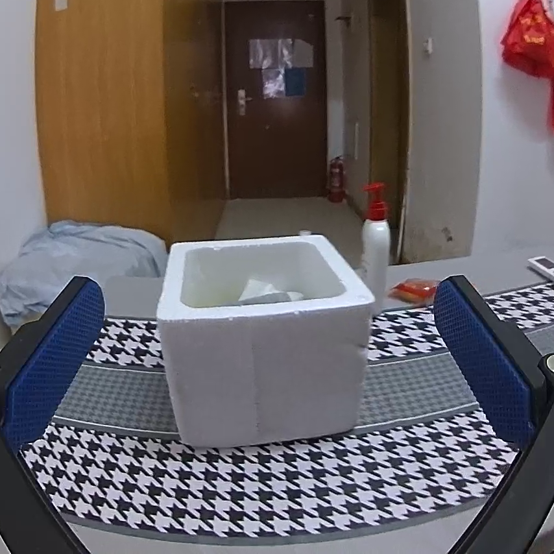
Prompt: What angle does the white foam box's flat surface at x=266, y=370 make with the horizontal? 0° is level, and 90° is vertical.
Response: 89 degrees.

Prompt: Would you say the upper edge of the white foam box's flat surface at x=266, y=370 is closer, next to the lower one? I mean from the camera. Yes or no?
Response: Yes.

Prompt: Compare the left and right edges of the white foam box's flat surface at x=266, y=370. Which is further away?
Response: Right.

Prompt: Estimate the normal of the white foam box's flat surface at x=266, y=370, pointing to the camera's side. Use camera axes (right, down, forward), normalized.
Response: x=0.18, y=0.43, z=-0.89

